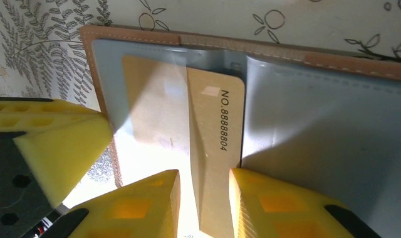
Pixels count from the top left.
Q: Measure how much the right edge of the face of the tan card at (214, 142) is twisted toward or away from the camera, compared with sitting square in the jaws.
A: Toward by 32°
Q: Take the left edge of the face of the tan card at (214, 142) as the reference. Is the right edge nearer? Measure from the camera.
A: Yep
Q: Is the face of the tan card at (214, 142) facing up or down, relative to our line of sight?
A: Down
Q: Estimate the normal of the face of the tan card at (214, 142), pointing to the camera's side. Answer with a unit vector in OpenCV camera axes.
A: [-0.53, 0.46, -0.71]
